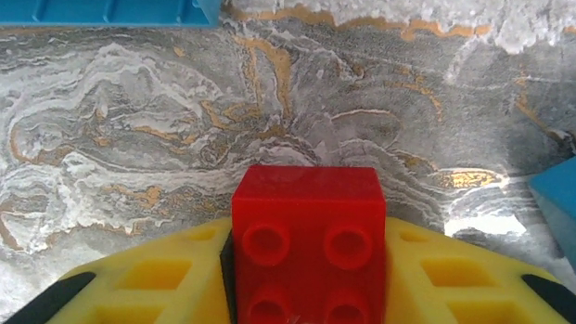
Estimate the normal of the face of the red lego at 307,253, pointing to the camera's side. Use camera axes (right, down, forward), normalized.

[-0.11, 0.30, -0.95]

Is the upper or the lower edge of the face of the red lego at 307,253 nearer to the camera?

Upper

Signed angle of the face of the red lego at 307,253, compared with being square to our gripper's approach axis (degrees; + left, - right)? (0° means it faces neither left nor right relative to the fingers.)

4

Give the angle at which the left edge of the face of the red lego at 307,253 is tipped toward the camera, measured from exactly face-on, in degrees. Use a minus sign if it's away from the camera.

-4

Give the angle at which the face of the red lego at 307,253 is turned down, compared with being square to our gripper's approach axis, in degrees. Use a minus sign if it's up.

-17

